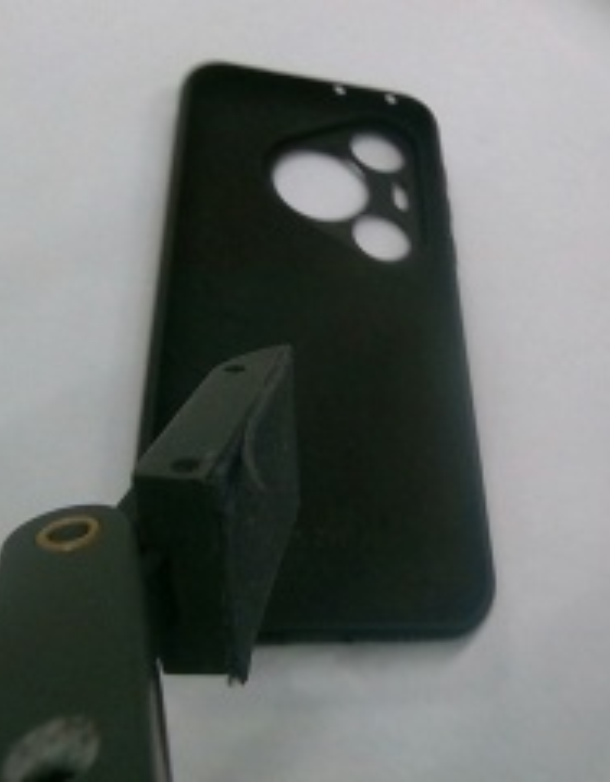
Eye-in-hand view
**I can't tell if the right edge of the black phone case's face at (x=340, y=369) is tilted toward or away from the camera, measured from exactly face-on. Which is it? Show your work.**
Normal (right, down, forward): [0.15, -0.48, -0.87]
Result: away

